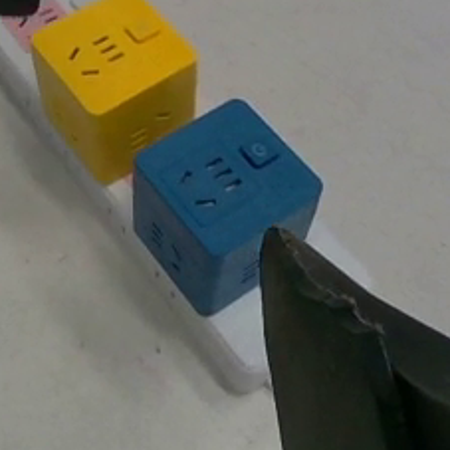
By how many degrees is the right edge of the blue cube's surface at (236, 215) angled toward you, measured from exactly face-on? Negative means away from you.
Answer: -6
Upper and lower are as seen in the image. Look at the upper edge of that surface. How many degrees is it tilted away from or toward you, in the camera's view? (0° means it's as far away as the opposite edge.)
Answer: away by 29°
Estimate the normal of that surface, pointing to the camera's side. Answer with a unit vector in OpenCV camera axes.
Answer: [0.09, -0.48, -0.88]
